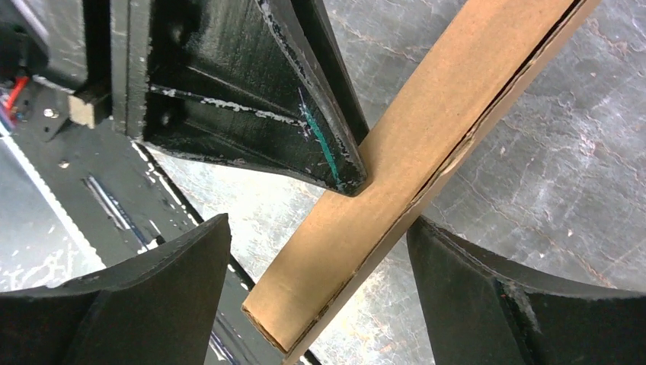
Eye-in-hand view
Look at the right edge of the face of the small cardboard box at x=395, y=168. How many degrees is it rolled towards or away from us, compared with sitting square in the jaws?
towards by 22 degrees

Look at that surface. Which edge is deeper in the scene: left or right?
left

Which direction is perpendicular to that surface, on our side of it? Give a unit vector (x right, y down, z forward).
[-0.37, -0.04, -0.93]

